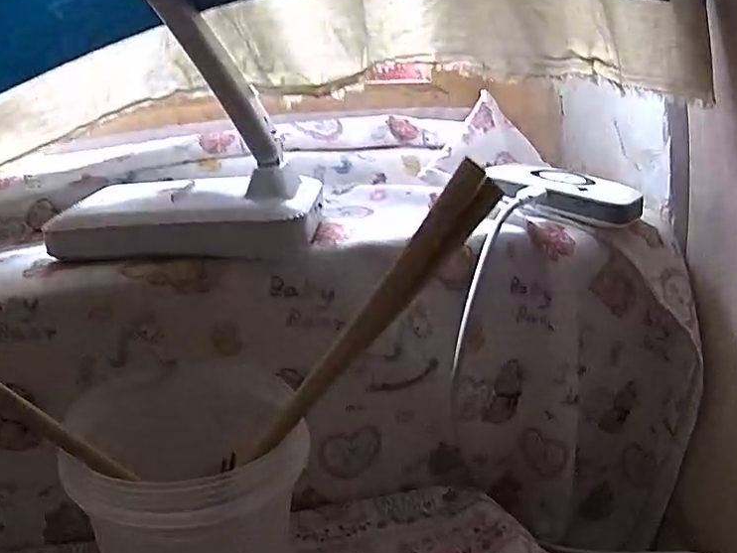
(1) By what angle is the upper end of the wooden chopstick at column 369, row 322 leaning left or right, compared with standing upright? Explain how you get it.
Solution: Ends: upper column 486, row 172; lower column 242, row 468
Axis, lower to upper (right, down, forward): x=0.59, y=-0.74, z=-0.32
Up: x=-0.01, y=-0.95, z=-0.30
Result: 37° right
